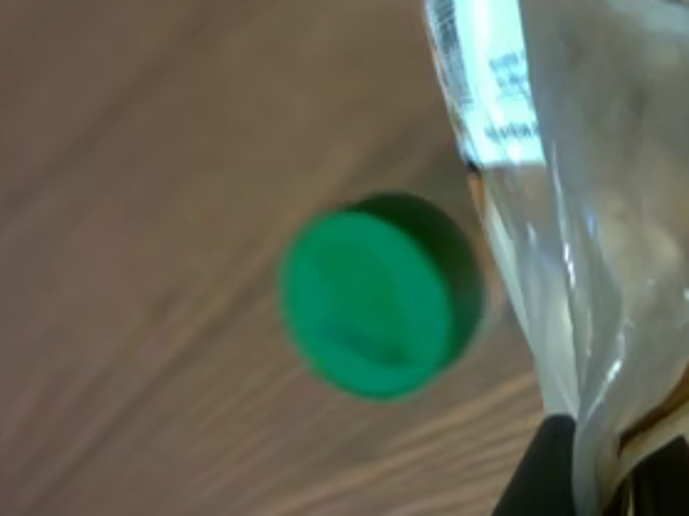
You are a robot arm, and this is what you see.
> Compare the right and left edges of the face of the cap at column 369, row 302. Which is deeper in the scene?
the left edge
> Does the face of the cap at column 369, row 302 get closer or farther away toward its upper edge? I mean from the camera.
closer
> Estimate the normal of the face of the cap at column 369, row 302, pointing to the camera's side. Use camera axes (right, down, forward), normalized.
x=-0.56, y=0.35, z=-0.75
